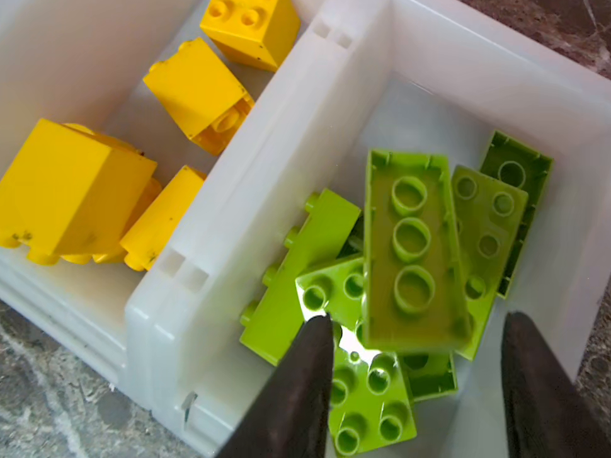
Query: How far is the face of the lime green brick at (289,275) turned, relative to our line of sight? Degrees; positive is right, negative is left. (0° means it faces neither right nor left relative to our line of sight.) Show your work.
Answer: Normal (right, down, forward): x=-0.25, y=-0.07, z=-0.97
Result: -16
